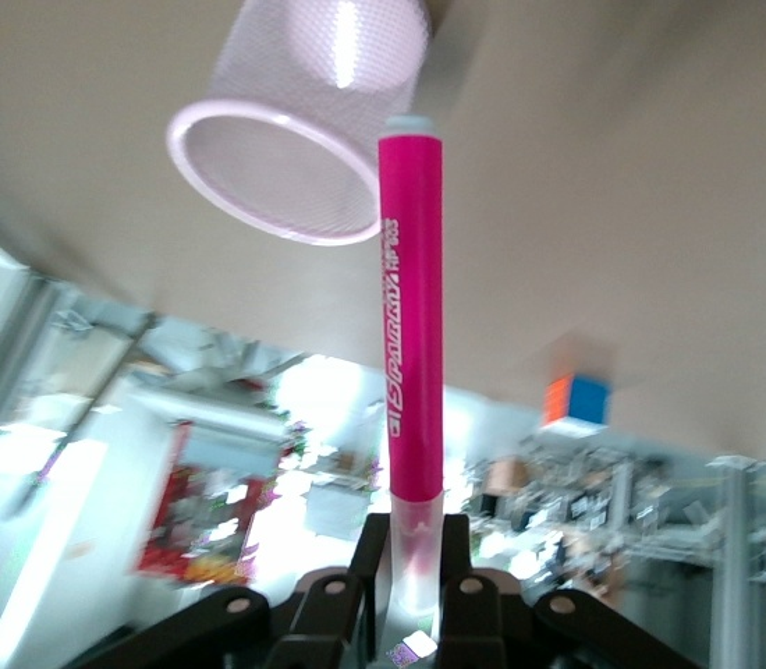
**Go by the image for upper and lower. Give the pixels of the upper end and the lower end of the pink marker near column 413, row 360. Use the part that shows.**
column 407, row 116 and column 420, row 612

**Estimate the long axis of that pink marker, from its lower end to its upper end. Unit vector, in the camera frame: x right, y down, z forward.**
x=-0.04, y=-0.96, z=-0.29

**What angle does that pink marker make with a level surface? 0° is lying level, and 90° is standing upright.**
52°

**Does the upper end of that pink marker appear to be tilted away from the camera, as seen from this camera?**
Nope

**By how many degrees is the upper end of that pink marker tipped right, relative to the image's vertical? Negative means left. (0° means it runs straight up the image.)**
-1

